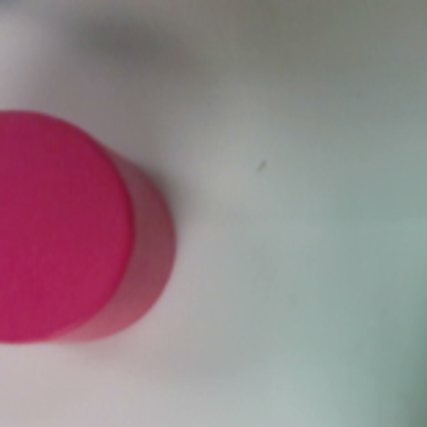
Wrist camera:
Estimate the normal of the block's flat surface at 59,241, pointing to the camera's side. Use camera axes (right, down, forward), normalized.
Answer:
[-0.19, -0.12, -0.98]
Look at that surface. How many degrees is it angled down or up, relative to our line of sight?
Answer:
Up by 5°.
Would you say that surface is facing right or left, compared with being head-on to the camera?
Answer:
Left.
